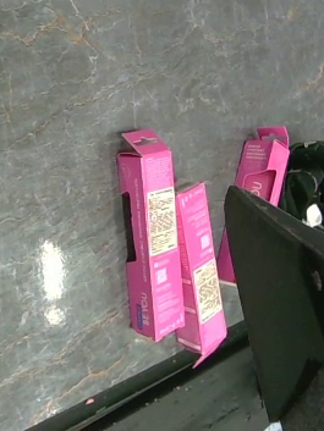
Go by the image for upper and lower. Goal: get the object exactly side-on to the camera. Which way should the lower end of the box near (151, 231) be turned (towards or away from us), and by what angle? Turn it towards us by 18 deg.
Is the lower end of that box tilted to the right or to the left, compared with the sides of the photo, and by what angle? To the right by 6 deg.
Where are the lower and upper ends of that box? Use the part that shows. (162, 339) and (141, 130)
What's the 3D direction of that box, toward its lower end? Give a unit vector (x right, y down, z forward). (0.08, 0.96, 0.26)
